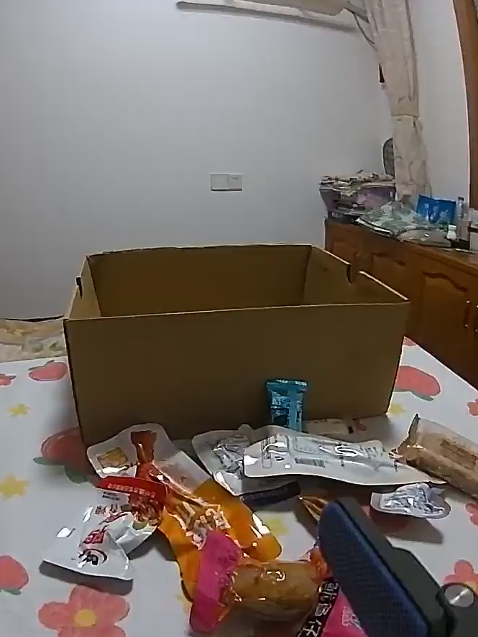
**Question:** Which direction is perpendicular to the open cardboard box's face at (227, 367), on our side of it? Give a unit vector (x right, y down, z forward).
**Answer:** (0.25, 0.40, -0.88)

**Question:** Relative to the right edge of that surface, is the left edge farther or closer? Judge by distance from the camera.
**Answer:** closer

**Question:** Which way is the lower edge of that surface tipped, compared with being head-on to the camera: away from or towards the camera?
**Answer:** away from the camera

